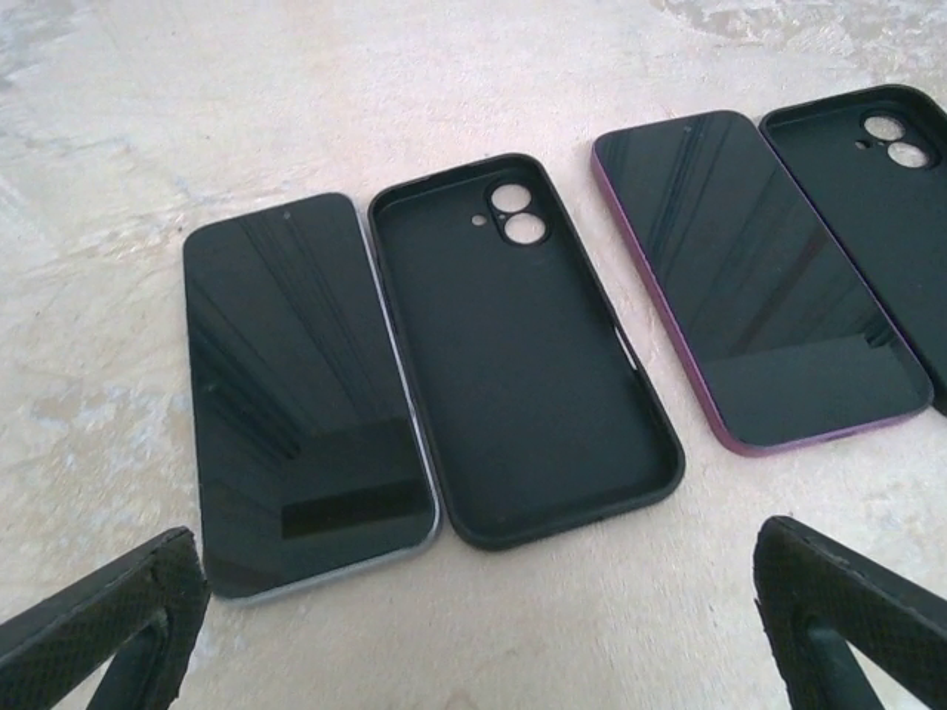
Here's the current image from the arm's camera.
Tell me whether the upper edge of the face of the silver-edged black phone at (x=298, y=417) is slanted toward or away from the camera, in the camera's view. Away
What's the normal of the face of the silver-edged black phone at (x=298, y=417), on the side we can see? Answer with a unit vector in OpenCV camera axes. x=-0.04, y=-0.48, z=-0.87
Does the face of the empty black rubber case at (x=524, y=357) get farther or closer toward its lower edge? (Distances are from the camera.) Closer
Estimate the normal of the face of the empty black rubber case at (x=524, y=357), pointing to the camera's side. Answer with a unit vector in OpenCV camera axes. x=-0.02, y=-0.50, z=-0.87
